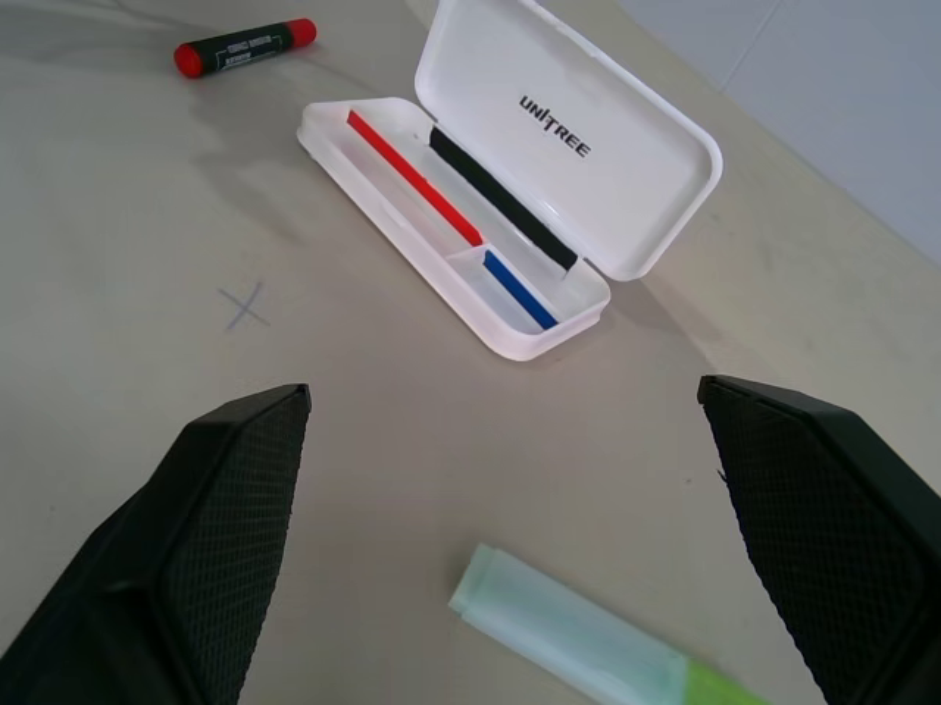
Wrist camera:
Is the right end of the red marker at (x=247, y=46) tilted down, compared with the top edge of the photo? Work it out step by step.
Ends: right (x=315, y=27); left (x=177, y=66)
Result: No.
